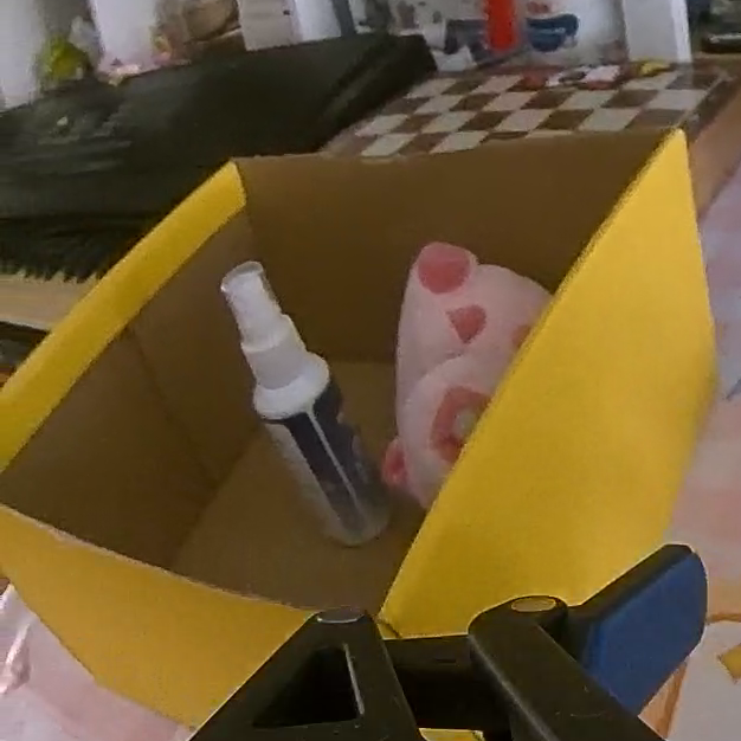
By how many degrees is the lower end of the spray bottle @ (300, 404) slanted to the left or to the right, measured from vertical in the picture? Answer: to the right by 26 deg
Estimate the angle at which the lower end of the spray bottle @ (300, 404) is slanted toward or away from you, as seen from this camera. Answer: away from me by 24 deg
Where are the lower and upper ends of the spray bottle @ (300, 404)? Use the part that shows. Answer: (371, 537) and (240, 266)
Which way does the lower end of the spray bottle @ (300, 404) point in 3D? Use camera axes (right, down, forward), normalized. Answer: [0.39, 0.83, 0.40]
